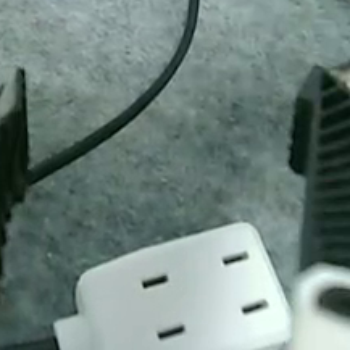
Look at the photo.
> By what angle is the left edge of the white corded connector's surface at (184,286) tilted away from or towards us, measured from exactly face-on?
towards us by 9 degrees
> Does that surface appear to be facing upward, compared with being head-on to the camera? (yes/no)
yes
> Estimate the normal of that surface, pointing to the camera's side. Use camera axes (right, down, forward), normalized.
(0.14, -0.46, -0.88)
